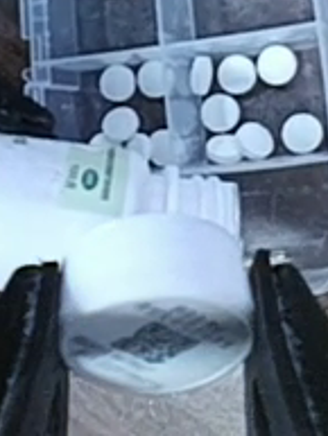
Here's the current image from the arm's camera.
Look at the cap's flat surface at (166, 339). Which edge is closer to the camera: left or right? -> The left edge.
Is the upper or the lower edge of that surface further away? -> The lower edge.
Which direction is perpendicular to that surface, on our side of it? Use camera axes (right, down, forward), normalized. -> x=0.08, y=0.74, z=-0.66
